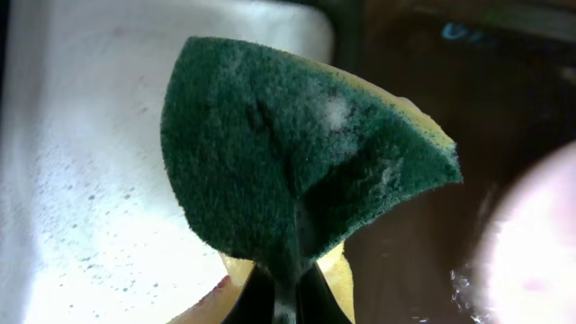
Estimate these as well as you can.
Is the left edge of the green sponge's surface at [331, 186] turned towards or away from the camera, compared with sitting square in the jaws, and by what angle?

2 degrees away from the camera

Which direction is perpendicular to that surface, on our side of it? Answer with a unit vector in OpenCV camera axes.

(-0.04, -0.03, -1.00)

